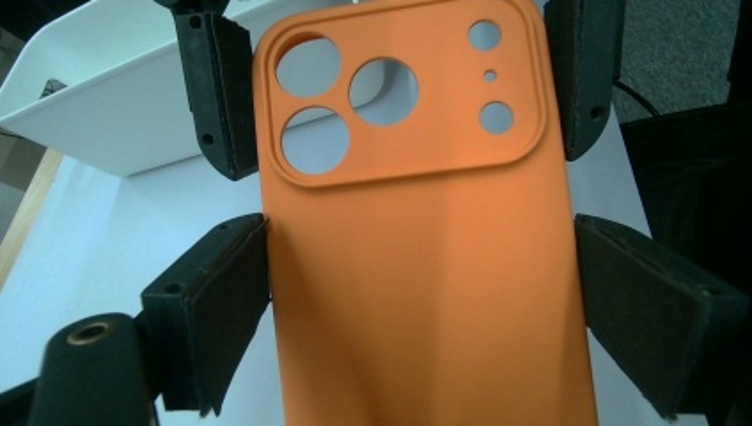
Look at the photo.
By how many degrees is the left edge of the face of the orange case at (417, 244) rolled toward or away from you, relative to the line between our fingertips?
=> 5° away.
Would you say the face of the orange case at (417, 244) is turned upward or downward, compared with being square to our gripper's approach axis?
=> Up.
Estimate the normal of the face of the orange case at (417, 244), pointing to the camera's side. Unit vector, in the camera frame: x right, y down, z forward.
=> [-0.09, -0.05, -0.99]
